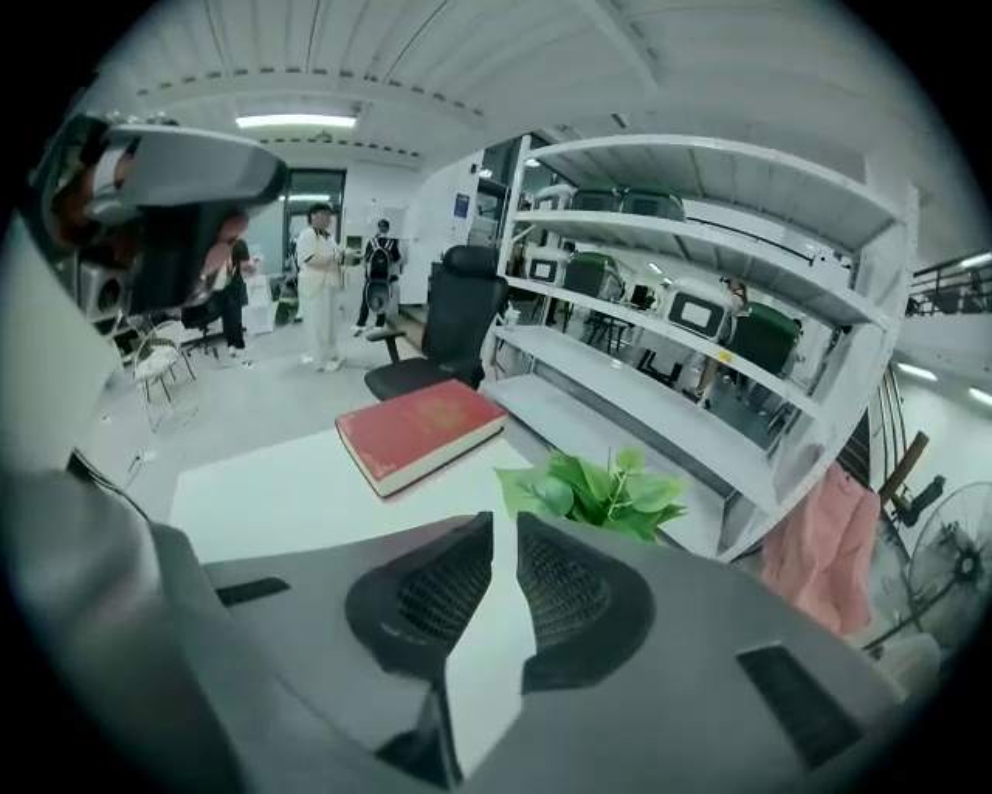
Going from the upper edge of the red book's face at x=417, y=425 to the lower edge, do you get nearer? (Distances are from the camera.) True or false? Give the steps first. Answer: Normal (right, down, forward): x=0.16, y=-0.86, z=-0.49
Result: true
